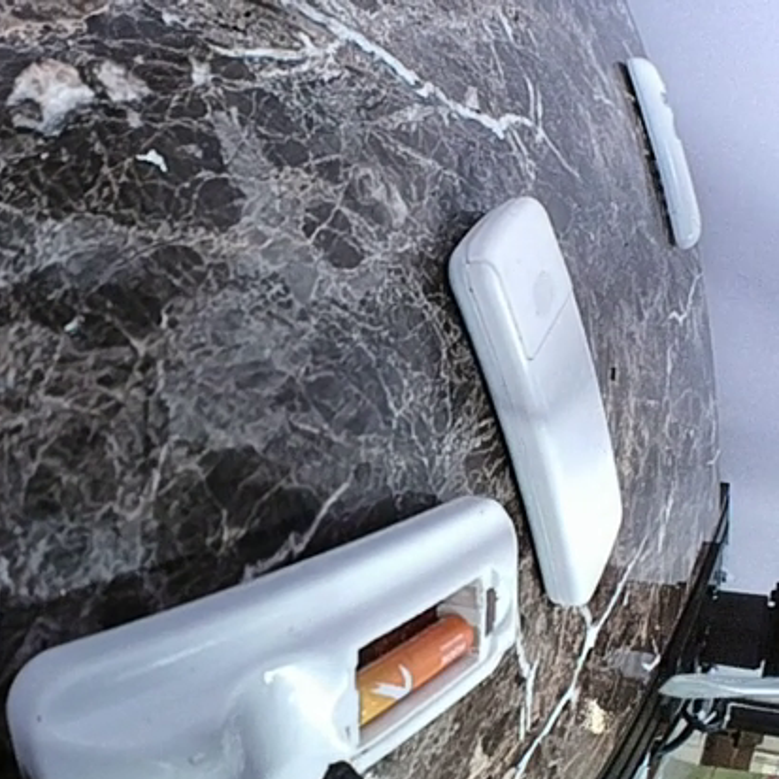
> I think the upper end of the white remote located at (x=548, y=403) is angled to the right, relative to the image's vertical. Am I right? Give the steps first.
Ends: upper (x=485, y=209); lower (x=589, y=603)
Result: no
